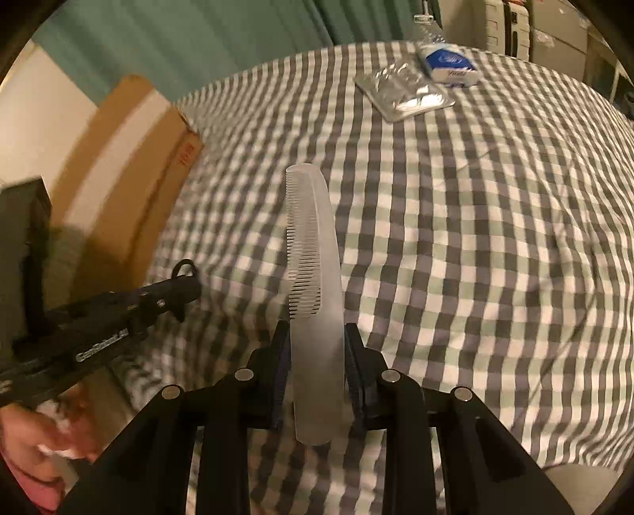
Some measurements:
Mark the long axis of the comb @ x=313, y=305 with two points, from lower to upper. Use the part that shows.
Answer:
x=323, y=445 and x=305, y=163
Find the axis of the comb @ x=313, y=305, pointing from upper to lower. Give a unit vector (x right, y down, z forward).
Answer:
x=0.07, y=0.93, z=-0.36
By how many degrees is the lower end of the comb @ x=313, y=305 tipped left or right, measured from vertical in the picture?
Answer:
4° right
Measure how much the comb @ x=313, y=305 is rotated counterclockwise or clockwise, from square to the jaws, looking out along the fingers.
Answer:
5° counterclockwise
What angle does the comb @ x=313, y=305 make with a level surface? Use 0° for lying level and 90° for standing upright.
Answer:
1°
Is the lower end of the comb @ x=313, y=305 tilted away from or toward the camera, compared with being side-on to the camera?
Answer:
toward
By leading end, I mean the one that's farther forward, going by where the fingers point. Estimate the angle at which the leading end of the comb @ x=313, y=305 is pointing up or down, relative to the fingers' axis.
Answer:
56° up
